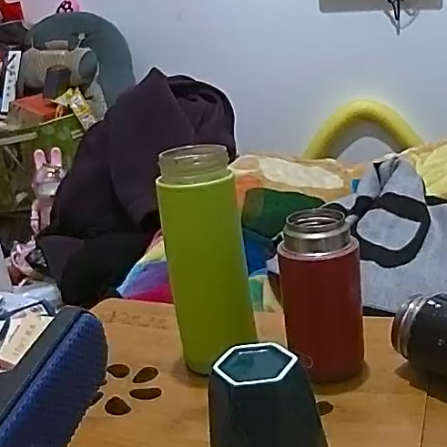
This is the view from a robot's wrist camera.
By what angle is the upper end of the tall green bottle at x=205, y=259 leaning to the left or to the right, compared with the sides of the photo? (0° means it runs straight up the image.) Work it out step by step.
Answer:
Ends: upper x=192, y=145; lower x=221, y=372
Result: 7° left
